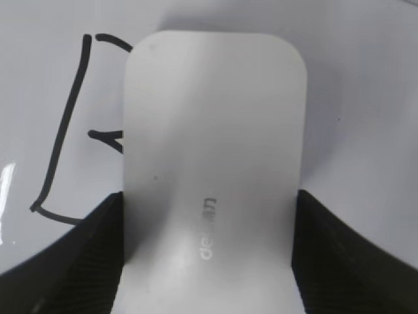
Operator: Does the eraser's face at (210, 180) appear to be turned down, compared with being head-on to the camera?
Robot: yes
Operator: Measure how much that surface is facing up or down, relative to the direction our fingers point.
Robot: up by 20 degrees
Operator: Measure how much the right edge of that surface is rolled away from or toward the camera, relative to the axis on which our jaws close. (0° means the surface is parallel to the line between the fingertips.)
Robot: toward by 3 degrees
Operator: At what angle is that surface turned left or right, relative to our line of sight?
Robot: left by 1 degree
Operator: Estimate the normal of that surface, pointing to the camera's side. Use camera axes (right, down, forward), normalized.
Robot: (-0.02, 0.11, -0.99)
